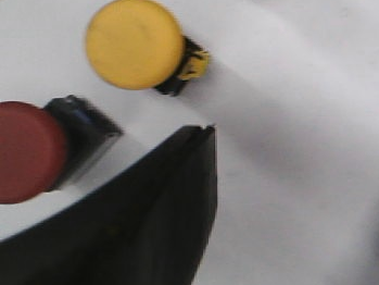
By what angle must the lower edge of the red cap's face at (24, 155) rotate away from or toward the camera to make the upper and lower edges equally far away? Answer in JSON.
{"turn": "toward", "degrees": 2}
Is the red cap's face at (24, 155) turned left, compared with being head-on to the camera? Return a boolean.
True
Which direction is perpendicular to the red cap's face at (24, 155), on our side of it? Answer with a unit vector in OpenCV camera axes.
[-0.14, 0.03, -0.99]
